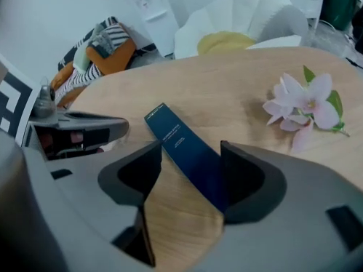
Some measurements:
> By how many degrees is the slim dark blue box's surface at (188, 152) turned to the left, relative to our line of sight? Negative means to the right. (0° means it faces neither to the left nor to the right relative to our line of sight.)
17
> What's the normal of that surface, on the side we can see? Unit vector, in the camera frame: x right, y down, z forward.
[-0.34, -0.24, -0.91]
